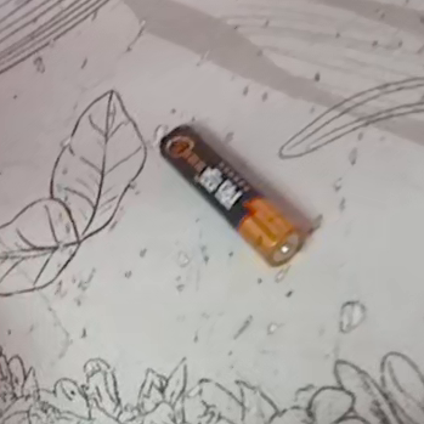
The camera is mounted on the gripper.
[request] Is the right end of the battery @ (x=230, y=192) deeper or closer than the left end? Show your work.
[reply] Ends: right (x=296, y=254); left (x=166, y=131)
Axis, left to right (right, down, forward): (0.61, 0.58, -0.54)
Result: Closer
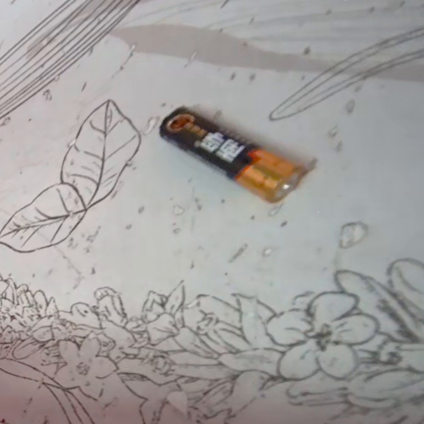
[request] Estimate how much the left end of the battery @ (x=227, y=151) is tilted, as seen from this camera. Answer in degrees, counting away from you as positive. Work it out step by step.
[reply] Ends: left (x=165, y=117); right (x=294, y=188)
Axis, right to left (right, down, forward): (-0.72, -0.57, 0.40)
Result: 27
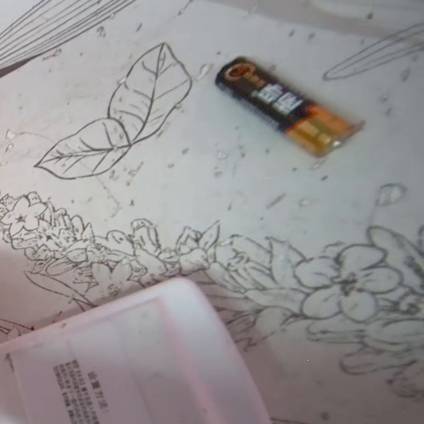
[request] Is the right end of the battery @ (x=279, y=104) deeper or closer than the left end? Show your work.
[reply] Ends: right (x=338, y=147); left (x=225, y=65)
Axis, left to right (right, down, forward): (0.62, 0.74, -0.27)
Result: Closer
